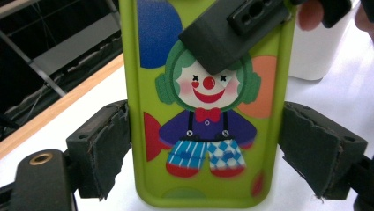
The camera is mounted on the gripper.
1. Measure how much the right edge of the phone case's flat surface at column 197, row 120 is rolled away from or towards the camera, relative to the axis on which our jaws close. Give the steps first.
Normal (right, down, forward): (-0.05, 0.28, -0.96)
Line between the fingertips: (1.00, 0.00, 0.00)
Result: towards by 3°
